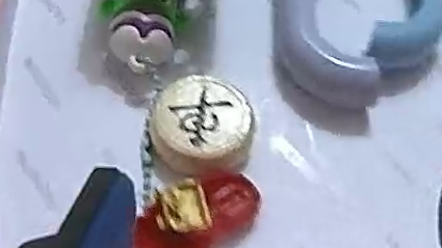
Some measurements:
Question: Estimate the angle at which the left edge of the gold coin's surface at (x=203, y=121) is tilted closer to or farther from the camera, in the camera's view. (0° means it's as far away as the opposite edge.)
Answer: 3° closer to the camera

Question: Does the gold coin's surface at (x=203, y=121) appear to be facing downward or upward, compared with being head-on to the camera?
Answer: upward

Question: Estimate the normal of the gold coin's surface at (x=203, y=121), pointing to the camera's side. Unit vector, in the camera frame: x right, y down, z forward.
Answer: (0.06, -0.49, -0.87)

